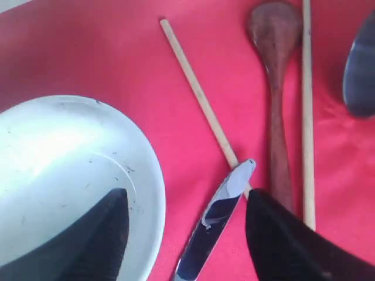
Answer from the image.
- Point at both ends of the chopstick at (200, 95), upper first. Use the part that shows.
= (162, 19) and (236, 167)
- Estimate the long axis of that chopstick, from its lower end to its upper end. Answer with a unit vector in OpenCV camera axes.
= [-0.40, -0.88, 0.27]
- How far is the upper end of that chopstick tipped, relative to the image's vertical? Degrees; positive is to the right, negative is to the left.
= -26
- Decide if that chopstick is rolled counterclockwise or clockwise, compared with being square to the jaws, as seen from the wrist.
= Counterclockwise.
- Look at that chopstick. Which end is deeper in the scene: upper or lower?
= The upper end.
